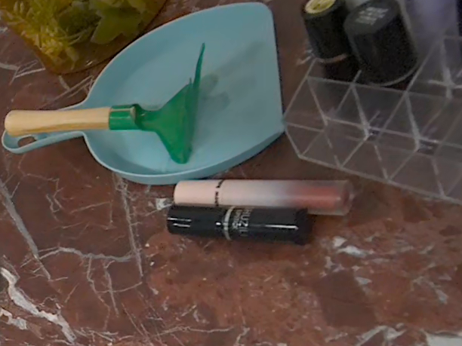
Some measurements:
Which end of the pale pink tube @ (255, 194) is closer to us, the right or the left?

the right end

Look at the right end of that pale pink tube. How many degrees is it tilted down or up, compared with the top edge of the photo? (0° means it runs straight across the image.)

1 degree down

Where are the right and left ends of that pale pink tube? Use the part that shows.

(353, 196) and (173, 192)

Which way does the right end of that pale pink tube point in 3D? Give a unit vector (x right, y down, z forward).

x=0.94, y=0.03, z=-0.34

